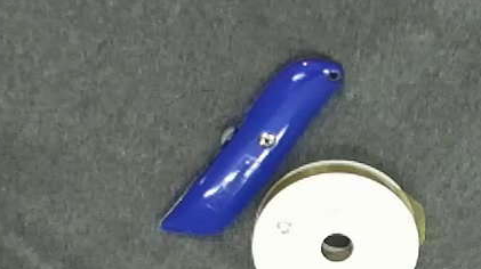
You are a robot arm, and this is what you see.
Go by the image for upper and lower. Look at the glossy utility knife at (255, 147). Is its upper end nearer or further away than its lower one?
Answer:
Nearer
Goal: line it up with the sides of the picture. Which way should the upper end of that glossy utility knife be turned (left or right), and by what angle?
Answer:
Turn it 37° left
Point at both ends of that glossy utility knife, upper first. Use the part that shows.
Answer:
(326, 53) and (183, 243)
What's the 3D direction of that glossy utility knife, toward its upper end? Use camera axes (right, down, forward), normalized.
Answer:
(0.56, -0.77, -0.31)
